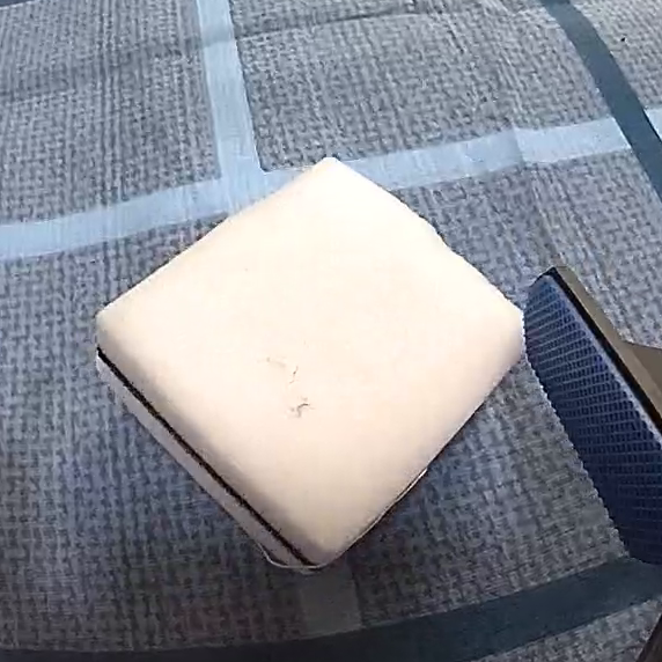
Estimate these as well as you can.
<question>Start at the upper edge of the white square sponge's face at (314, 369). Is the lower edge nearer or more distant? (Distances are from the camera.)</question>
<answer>nearer</answer>
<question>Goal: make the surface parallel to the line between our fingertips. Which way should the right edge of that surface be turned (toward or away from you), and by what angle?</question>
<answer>turn it away from me by 4°</answer>
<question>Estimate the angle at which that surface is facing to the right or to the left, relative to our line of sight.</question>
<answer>to the right by 1°</answer>
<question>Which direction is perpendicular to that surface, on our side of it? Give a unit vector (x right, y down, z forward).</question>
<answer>(0.04, -0.37, -0.93)</answer>
